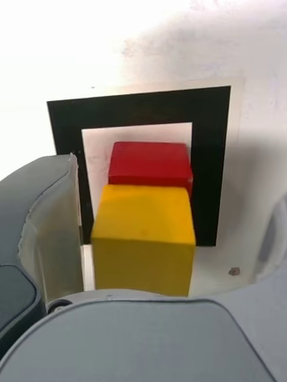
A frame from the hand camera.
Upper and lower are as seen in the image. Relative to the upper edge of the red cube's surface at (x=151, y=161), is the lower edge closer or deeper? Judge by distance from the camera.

Closer

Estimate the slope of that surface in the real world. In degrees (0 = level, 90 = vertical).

88 degrees

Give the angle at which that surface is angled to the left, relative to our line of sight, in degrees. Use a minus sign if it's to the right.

-4

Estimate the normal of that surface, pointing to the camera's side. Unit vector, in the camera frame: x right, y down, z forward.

[0.03, -0.83, -0.56]

